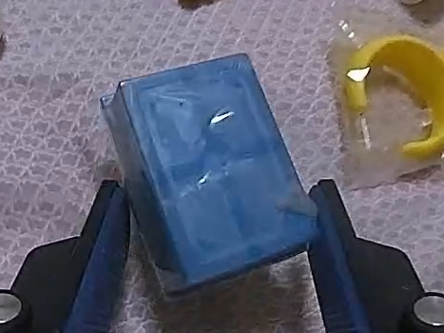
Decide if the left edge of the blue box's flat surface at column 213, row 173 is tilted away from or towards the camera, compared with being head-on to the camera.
towards the camera

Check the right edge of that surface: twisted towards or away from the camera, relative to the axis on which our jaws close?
away from the camera

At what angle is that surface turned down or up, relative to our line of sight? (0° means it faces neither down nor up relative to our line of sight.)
up by 17°

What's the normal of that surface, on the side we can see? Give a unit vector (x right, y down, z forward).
x=0.19, y=-0.31, z=-0.93

